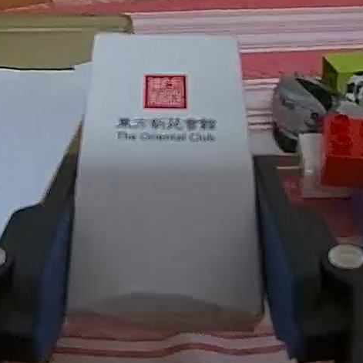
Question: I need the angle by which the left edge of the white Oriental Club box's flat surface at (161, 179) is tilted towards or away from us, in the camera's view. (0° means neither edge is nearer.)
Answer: Towards by 2°.

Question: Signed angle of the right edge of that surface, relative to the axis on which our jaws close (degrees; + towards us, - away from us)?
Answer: -1

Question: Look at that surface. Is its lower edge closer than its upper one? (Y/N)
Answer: Y

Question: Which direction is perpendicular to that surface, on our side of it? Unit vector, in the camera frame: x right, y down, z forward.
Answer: (0.06, -0.39, -0.92)

